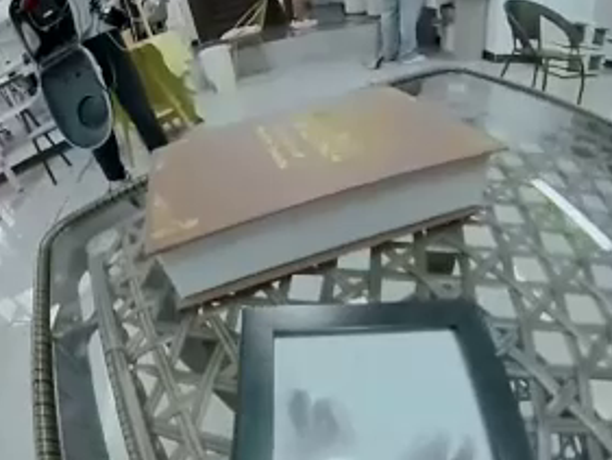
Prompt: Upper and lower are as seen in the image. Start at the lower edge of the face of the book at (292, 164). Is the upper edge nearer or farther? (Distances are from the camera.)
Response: farther

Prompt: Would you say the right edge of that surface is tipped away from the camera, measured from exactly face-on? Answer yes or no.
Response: no

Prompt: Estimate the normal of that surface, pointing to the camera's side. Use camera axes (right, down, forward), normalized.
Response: x=-0.11, y=-0.77, z=-0.63

